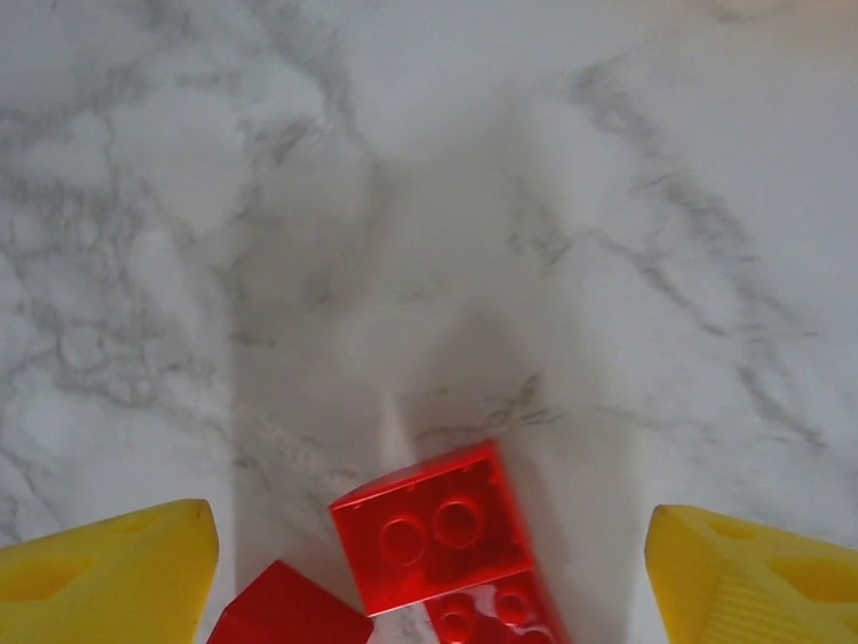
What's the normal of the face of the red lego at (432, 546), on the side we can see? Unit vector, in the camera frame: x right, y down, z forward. (-0.22, -0.09, -0.97)
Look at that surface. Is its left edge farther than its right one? Yes
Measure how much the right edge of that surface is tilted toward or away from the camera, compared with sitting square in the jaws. 12 deg toward the camera
